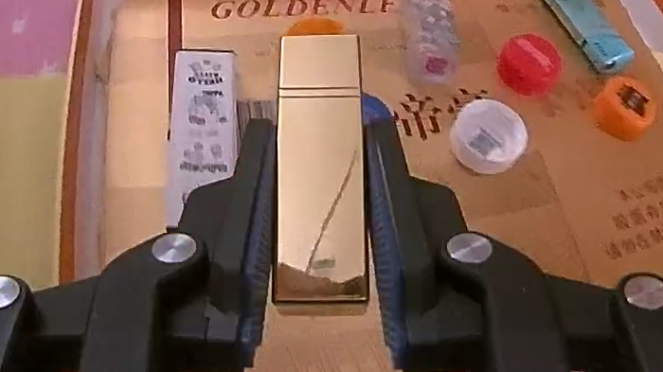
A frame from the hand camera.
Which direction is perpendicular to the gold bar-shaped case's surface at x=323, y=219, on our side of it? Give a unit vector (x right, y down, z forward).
x=0.07, y=-0.20, z=-0.98

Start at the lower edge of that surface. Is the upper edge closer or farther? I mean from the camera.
Farther.

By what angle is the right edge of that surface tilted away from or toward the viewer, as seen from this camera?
3° away.

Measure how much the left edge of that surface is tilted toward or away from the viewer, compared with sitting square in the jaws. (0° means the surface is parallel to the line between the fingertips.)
2° toward.

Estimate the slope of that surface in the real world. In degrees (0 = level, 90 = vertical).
17°.

